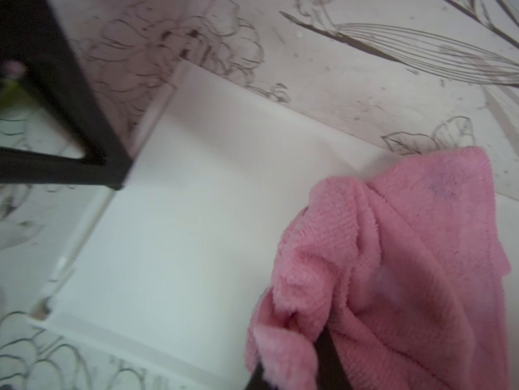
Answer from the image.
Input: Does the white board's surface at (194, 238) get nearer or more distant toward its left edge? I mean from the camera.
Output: More distant.
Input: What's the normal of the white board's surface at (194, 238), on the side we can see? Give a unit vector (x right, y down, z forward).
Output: x=-0.11, y=-0.24, z=-0.96
